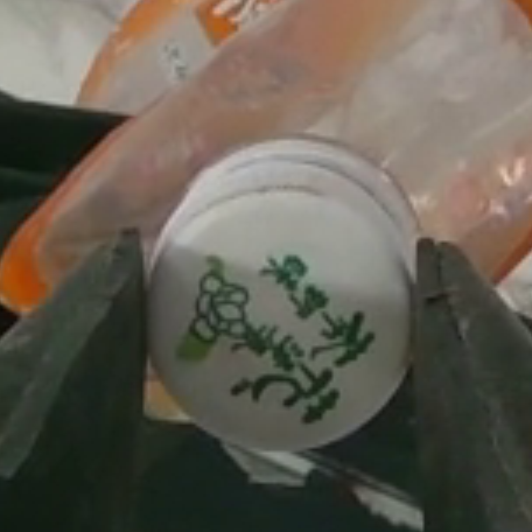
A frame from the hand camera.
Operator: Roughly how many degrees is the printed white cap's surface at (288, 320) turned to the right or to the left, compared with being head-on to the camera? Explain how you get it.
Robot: Normal (right, down, forward): [-0.08, 0.29, -0.95]
Result: To the left by 4°.
